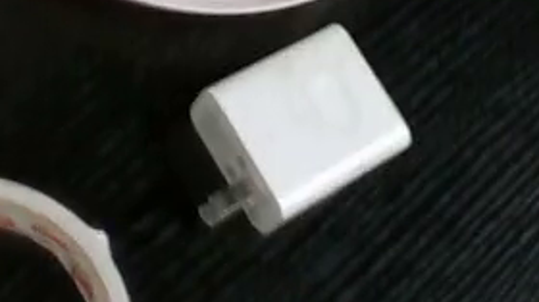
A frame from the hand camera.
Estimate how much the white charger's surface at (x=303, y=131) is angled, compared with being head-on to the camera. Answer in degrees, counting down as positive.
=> -26
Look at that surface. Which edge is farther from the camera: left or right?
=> The right edge.
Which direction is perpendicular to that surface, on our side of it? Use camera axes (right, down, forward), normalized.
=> (0.21, -0.41, -0.89)
